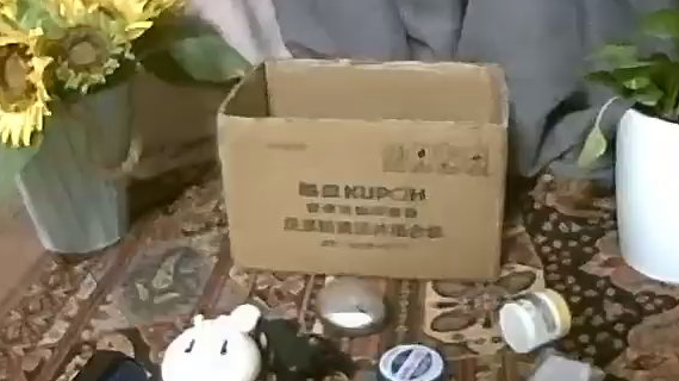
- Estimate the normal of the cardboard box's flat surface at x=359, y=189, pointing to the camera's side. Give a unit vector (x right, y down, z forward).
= (-0.17, 0.49, -0.86)
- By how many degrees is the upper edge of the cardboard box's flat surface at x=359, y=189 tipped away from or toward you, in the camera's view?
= 30 degrees toward me
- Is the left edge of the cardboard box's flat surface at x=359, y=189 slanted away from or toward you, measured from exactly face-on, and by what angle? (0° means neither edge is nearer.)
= 9 degrees away from me
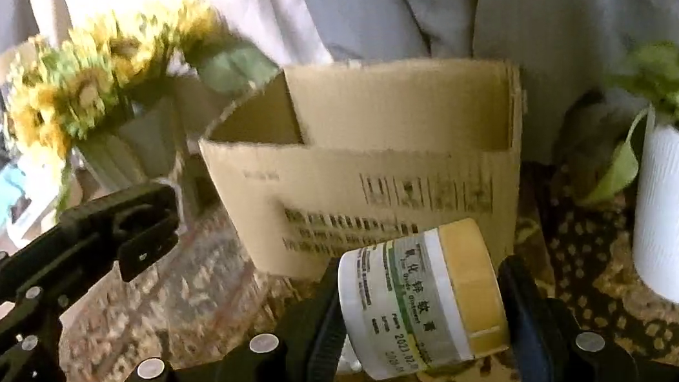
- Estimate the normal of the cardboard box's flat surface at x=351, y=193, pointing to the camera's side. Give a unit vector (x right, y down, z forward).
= (-0.36, 0.64, -0.68)
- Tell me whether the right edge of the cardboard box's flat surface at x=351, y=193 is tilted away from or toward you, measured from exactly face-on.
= toward me
